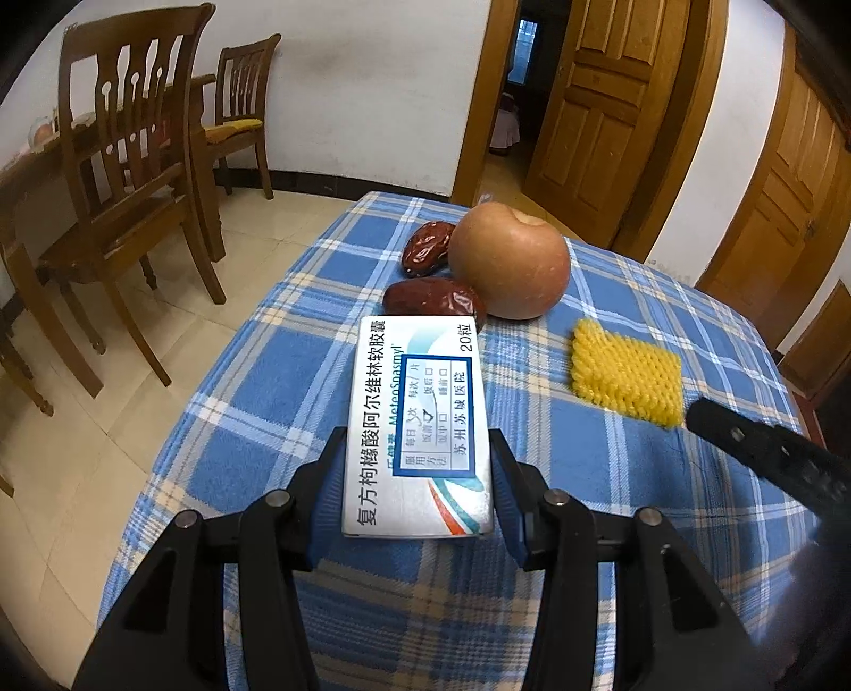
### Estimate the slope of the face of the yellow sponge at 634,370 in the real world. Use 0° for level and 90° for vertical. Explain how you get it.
Normal (right, down, forward): [0.10, -0.64, -0.76]
Up: [0.14, -0.67, -0.73]
Result: 3°

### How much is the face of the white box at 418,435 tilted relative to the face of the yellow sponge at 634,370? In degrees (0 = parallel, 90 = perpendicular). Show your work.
Normal (right, down, forward): [0.03, -0.57, -0.82]
Other normal: [0.10, -0.64, -0.76]
Result: 7°

